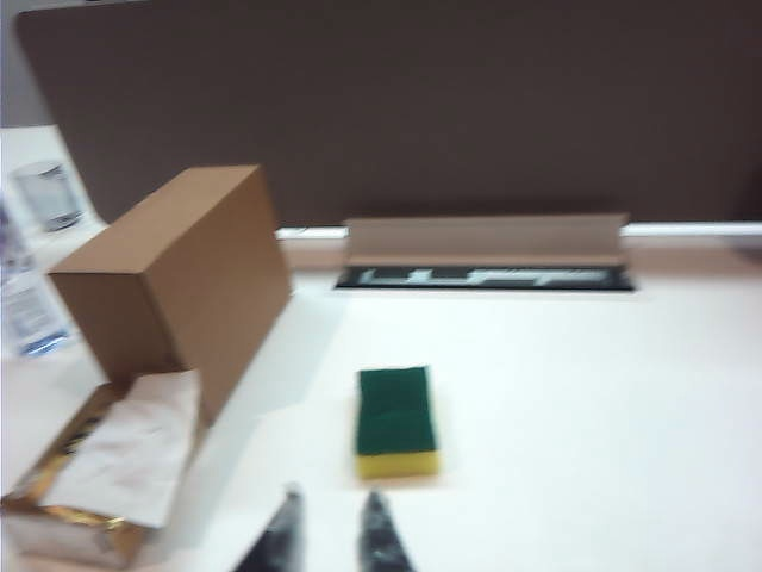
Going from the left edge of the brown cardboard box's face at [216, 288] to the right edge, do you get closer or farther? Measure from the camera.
farther

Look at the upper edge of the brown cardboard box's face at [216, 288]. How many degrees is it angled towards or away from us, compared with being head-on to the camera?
away by 1°

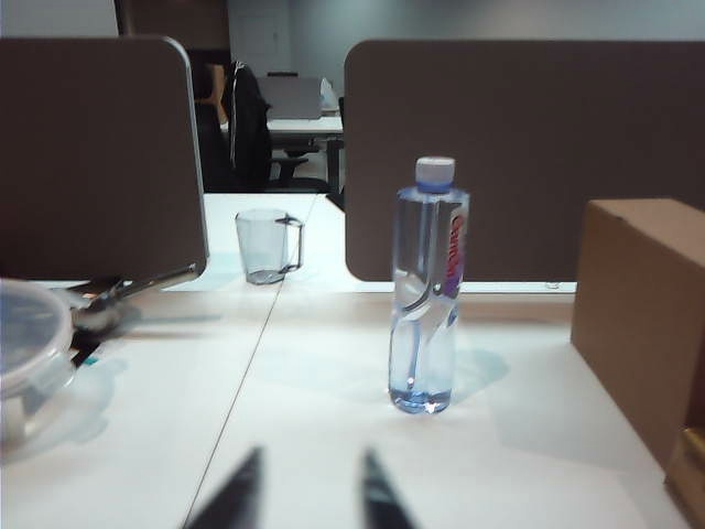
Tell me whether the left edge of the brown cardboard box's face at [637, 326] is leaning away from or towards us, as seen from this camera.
away

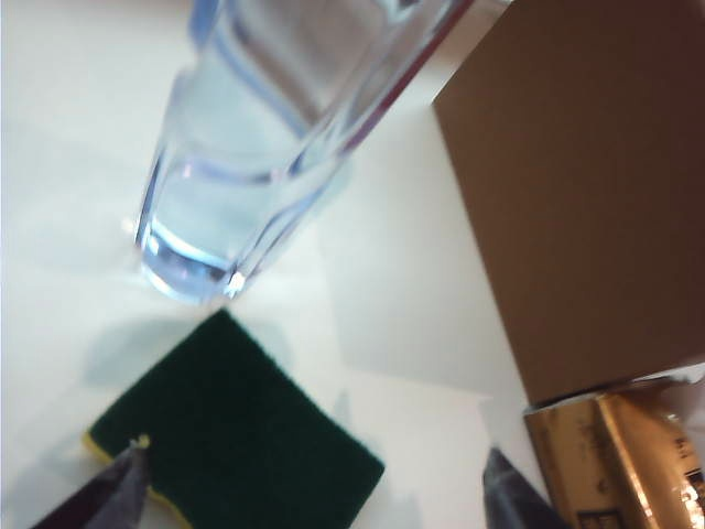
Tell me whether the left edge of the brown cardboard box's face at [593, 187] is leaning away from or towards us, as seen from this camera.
away

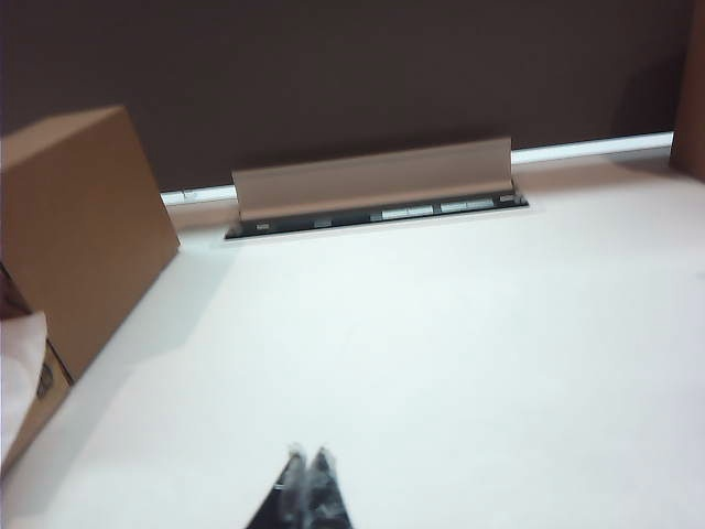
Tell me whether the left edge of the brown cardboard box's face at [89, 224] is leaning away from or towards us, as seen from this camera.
towards

